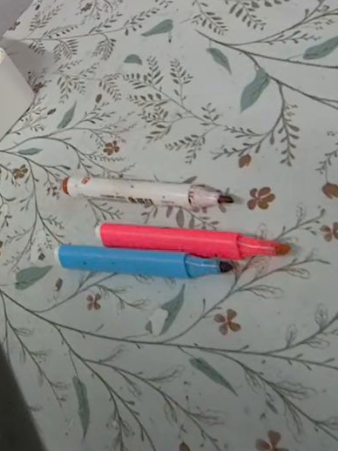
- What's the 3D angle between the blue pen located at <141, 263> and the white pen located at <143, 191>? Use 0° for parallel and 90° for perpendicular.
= 6°
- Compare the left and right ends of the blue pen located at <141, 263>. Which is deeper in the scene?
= The left end
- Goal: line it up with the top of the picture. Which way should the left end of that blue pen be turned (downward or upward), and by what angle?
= Turn it downward by 4°
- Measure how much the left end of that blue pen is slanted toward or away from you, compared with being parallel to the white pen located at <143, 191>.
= Toward me by 3°
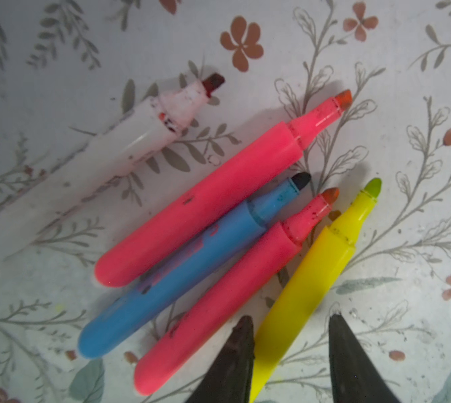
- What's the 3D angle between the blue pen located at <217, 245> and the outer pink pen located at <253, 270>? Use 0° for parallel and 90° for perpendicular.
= 7°
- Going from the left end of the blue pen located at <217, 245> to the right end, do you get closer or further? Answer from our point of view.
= Closer
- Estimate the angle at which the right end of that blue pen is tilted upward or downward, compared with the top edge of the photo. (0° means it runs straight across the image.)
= Upward by 38°
